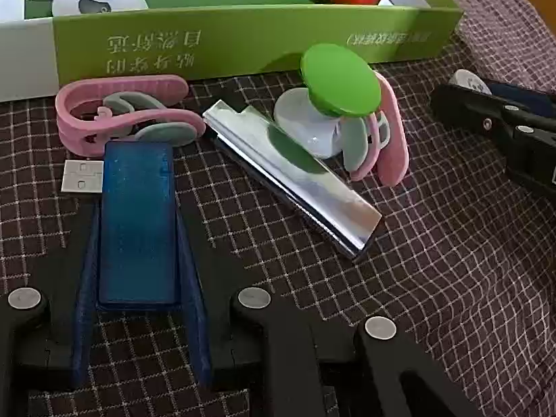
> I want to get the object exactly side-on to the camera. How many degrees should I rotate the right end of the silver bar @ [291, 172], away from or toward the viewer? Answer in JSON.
{"turn": "away", "degrees": 3}
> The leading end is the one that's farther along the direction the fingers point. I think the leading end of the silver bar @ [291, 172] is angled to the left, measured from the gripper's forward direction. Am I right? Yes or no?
Yes
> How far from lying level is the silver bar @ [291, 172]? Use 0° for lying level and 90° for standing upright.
1°
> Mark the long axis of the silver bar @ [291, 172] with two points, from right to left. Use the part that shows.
[371, 241] and [210, 105]
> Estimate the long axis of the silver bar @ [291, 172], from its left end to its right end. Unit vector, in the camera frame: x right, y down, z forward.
(0.76, 0.65, -0.02)
